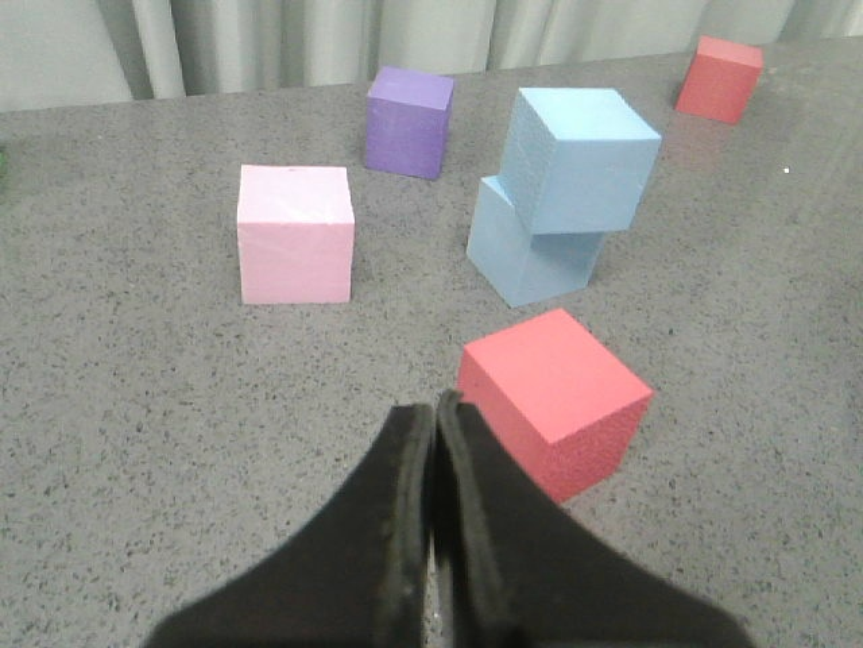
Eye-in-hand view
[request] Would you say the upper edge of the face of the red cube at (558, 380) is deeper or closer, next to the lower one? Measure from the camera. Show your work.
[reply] Normal (right, down, forward): [0.10, -0.72, -0.69]
Result: deeper
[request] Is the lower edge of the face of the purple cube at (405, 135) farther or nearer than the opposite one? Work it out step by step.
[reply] Normal (right, down, forward): [-0.17, 0.67, -0.72]
Result: farther
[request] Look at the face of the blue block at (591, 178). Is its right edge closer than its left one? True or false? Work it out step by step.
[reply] Normal (right, down, forward): [0.25, 0.69, -0.68]
Result: false
